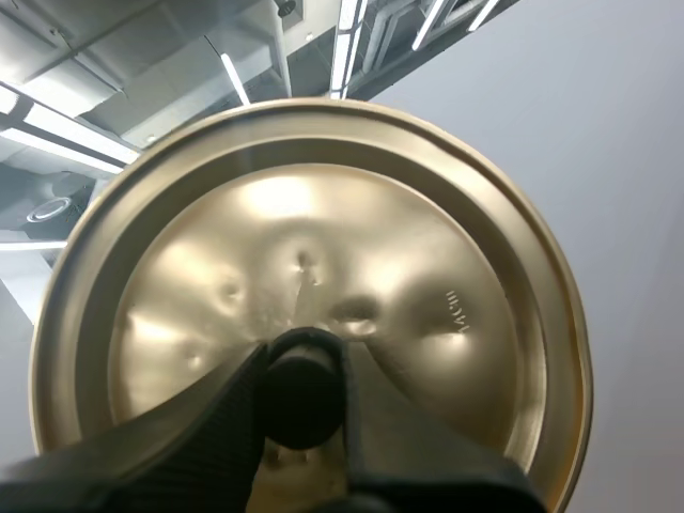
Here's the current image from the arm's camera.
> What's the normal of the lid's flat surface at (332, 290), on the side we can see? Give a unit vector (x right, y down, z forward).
x=-0.07, y=-0.07, z=-1.00
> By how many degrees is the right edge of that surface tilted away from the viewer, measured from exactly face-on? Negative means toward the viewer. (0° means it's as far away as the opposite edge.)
-5
